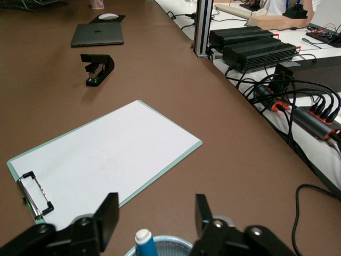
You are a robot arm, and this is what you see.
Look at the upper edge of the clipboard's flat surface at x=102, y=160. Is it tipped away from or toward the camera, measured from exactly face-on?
away
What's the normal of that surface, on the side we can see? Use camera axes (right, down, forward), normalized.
(0.02, -0.76, -0.65)
